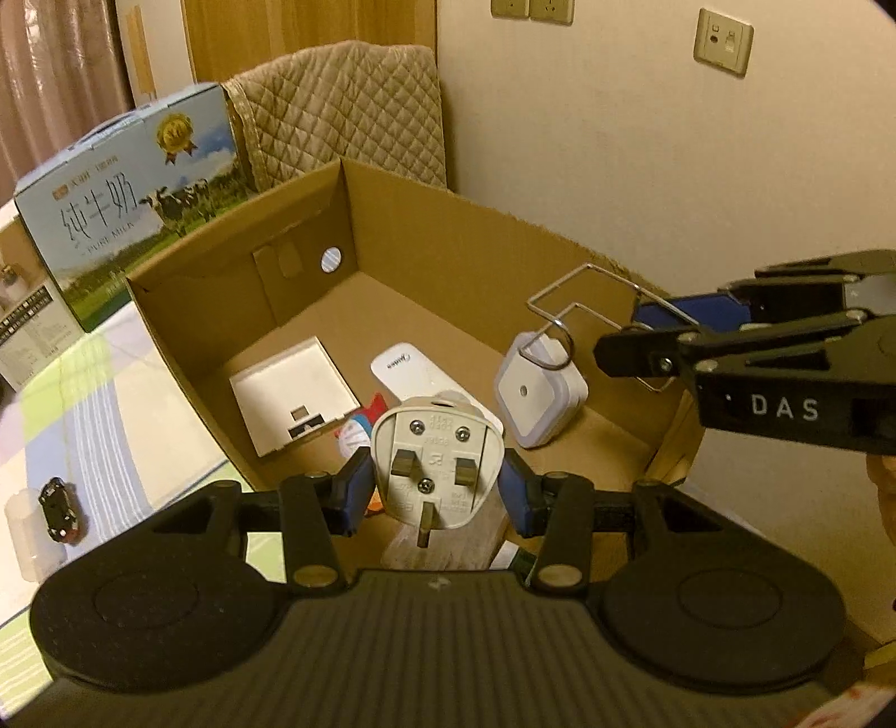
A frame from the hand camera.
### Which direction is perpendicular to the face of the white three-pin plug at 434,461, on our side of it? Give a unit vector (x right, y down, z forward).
[-0.03, -0.11, -0.99]

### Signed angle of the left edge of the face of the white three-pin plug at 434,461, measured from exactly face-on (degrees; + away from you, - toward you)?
4

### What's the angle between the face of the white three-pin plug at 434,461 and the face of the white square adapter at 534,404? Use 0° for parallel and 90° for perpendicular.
41°.

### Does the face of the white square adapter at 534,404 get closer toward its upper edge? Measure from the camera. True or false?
True.

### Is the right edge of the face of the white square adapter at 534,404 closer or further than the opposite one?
Closer.

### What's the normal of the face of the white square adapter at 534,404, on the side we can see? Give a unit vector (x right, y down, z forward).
[-0.55, 0.31, -0.77]

